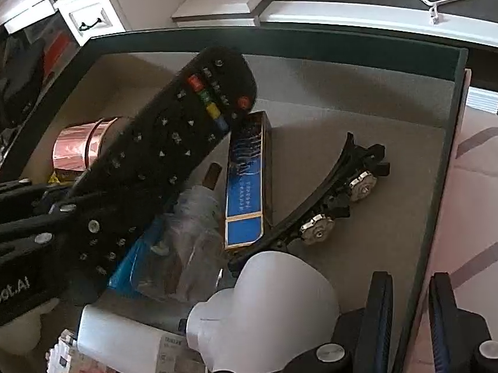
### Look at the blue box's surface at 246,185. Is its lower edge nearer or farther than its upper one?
Nearer

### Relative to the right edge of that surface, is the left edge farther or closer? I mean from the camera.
Farther

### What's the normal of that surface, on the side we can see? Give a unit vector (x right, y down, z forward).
(-0.31, -0.52, -0.80)

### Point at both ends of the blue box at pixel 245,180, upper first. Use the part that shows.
253,110 and 241,251

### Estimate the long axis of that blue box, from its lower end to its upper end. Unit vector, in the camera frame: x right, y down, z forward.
(0.06, -0.85, 0.53)

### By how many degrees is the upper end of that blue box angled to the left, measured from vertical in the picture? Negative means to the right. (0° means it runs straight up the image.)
-5

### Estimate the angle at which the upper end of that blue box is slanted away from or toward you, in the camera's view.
34 deg away from me

